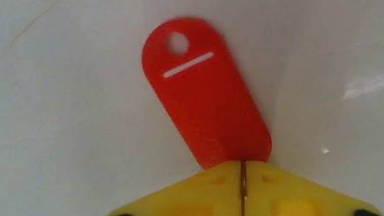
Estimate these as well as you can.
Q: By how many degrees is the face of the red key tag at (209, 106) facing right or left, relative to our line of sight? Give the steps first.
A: Normal (right, down, forward): (-0.14, 0.44, -0.89)
Result: Left by 6°
